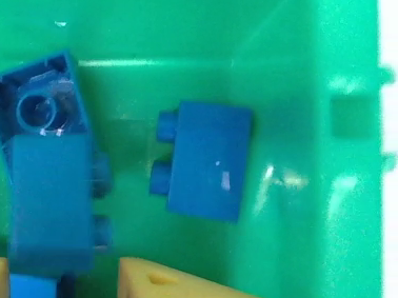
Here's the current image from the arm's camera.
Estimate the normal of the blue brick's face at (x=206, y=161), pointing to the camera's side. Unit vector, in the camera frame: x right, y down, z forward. x=0.11, y=0.04, z=-0.99
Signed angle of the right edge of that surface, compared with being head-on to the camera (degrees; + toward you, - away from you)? -7
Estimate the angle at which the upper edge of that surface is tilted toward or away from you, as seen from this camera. Toward me by 4 deg.
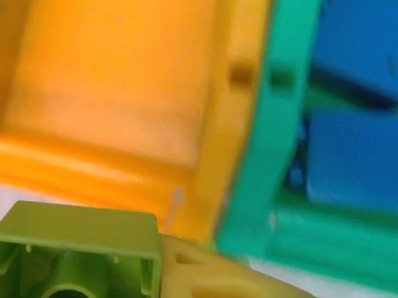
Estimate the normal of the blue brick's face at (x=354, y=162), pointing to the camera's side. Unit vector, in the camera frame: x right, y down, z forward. x=0.00, y=-0.01, z=-1.00
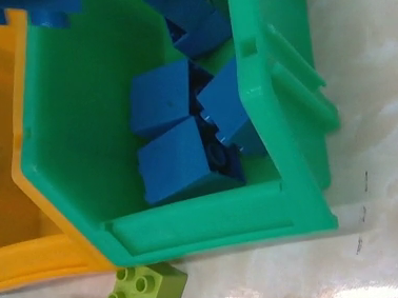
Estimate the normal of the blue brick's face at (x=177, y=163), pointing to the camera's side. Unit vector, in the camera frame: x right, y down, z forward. x=-0.64, y=-0.25, z=-0.73
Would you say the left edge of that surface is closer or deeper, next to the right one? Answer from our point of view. Deeper.
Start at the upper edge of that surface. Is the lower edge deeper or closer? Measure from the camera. Closer.
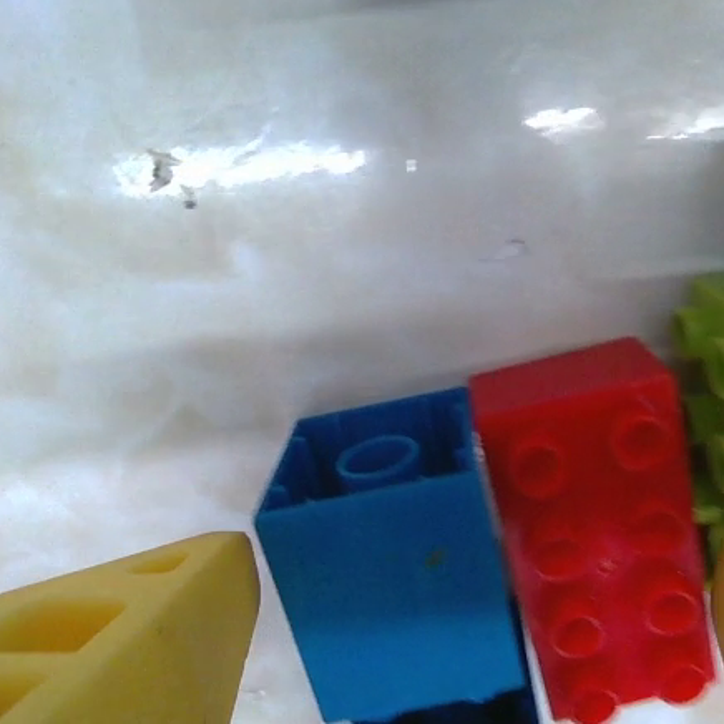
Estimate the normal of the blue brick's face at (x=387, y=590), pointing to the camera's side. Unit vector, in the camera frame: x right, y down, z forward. x=-0.09, y=0.33, z=-0.94
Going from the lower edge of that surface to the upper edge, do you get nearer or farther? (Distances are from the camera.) Nearer.
